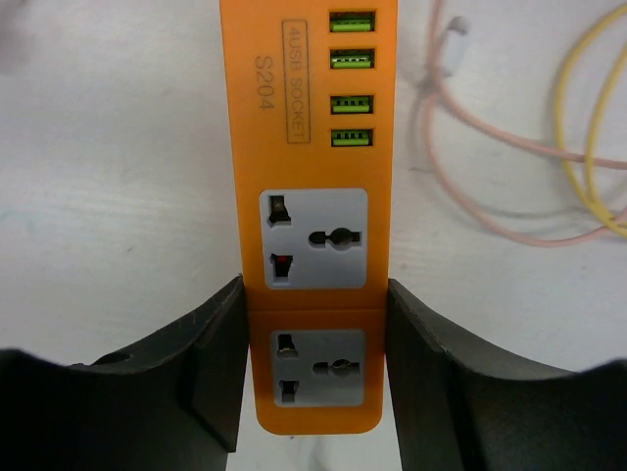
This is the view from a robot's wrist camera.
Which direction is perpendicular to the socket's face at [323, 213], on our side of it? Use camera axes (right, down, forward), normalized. [-0.02, 0.30, -0.95]
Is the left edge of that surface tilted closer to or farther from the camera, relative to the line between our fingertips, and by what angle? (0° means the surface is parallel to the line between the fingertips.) 0°
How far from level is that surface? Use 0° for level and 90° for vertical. 4°
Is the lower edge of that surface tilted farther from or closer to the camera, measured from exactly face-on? farther
